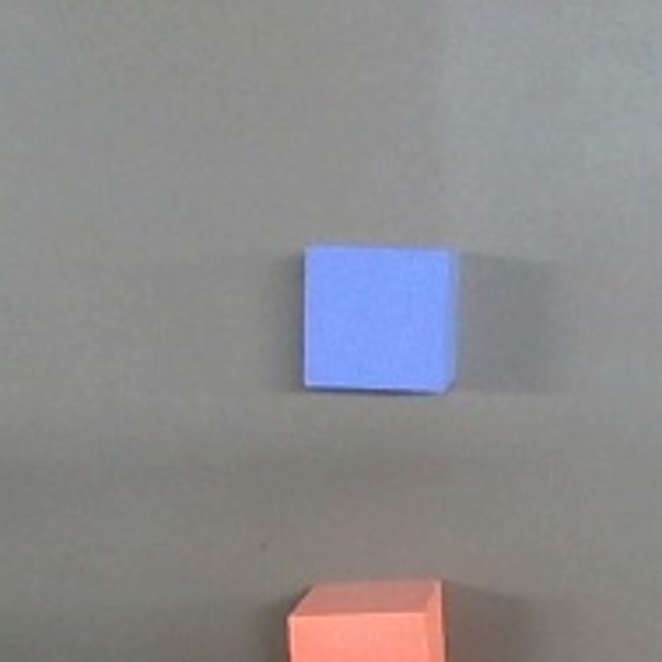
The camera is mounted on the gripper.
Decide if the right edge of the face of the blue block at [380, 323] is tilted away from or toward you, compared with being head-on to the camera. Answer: toward me
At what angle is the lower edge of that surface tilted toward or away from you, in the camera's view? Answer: away from me by 4 degrees
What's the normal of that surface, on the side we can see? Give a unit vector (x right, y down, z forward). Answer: [-0.20, 0.08, -0.98]
